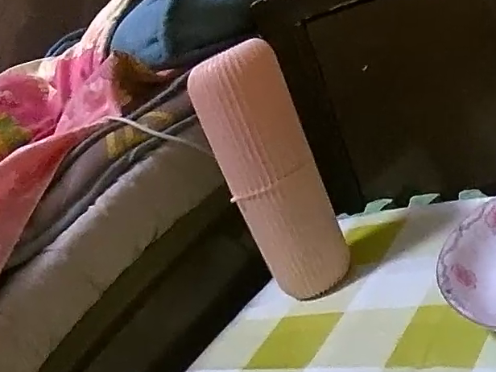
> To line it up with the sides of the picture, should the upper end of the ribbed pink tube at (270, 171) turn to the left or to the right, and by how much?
Turn it 20° to the right
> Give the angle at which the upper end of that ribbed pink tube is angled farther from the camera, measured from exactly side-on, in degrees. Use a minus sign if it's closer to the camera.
-15
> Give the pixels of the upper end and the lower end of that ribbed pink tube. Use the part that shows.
(228, 49) and (318, 294)
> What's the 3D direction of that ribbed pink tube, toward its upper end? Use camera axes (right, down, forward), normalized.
[-0.40, -0.88, -0.26]
